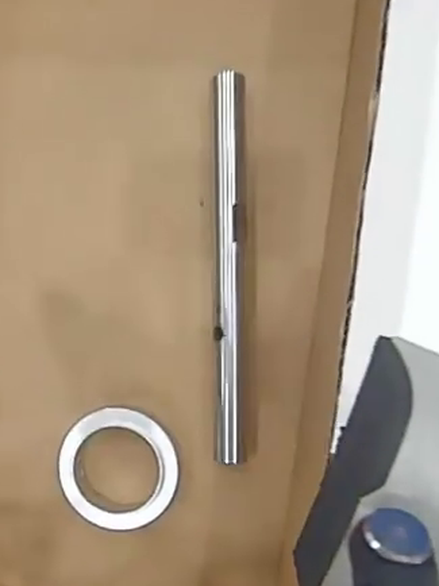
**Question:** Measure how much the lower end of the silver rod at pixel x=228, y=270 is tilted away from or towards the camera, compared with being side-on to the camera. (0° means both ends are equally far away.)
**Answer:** towards by 7°

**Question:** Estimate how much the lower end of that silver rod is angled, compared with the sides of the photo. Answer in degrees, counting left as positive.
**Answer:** 0

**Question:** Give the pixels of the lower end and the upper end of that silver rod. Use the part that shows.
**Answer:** x=226, y=465 and x=229, y=70

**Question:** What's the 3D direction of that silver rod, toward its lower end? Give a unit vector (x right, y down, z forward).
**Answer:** [-0.01, 1.00, -0.08]

